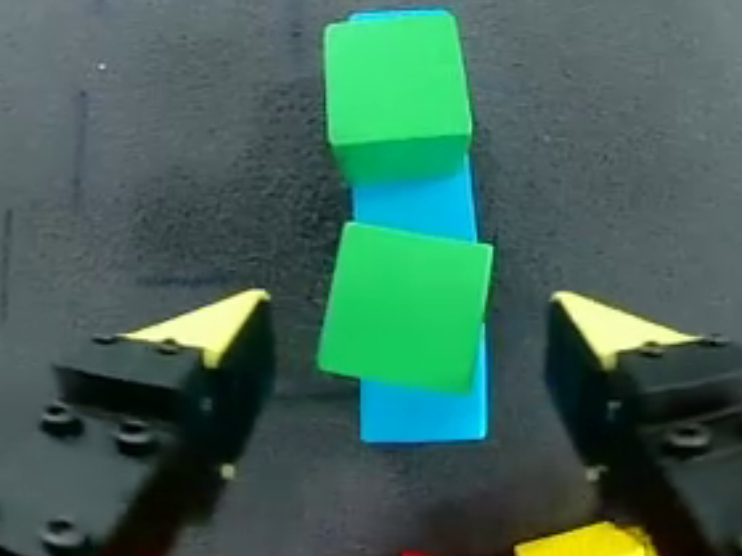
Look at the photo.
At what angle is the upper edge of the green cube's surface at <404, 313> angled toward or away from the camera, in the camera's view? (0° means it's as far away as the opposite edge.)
2° away from the camera
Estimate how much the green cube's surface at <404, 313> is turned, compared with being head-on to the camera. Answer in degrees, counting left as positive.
2
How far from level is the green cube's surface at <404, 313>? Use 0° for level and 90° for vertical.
1°
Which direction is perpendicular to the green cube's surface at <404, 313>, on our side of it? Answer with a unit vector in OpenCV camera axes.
x=-0.10, y=-0.10, z=-0.99
